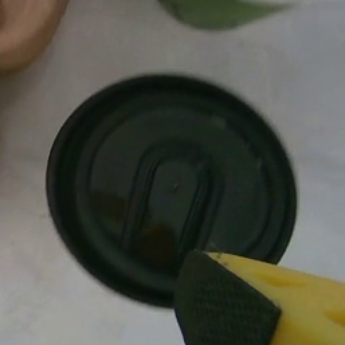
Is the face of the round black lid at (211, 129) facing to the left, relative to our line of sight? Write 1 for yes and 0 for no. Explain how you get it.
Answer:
Normal (right, down, forward): (0.27, -0.04, -0.96)
Result: 0
